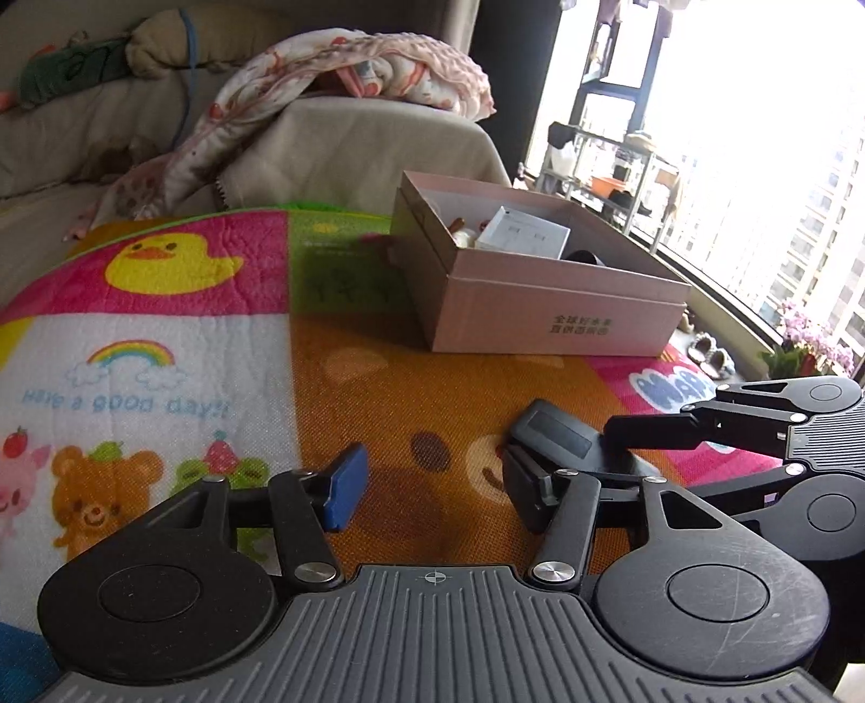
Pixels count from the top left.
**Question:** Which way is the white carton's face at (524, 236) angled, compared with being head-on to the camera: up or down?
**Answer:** Up

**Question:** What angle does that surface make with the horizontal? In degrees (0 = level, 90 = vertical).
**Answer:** 18 deg

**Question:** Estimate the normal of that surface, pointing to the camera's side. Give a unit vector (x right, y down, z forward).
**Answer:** x=0.02, y=-0.64, z=-0.77

